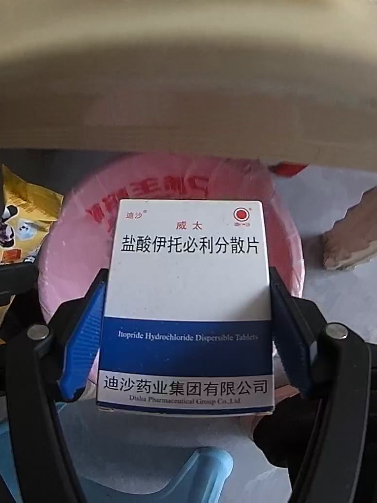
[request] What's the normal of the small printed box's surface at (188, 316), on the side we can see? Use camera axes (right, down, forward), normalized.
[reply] x=-0.02, y=-0.39, z=-0.92
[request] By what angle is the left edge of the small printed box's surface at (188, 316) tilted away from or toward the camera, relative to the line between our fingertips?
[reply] 2° away from the camera
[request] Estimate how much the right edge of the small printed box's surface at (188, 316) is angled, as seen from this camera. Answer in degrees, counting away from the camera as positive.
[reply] -1
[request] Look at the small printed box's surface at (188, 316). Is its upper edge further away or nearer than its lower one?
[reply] further away
